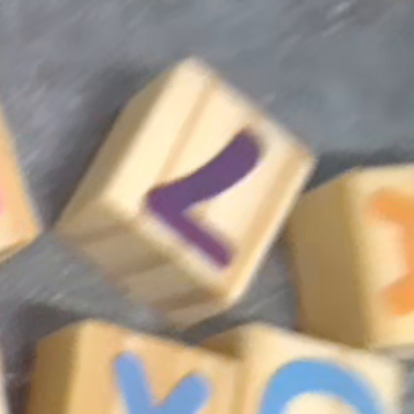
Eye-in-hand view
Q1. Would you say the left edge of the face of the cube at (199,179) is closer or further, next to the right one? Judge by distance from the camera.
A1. closer

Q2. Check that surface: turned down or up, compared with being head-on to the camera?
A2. up

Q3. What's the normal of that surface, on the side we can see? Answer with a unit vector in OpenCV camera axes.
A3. x=0.62, y=-0.35, z=-0.70

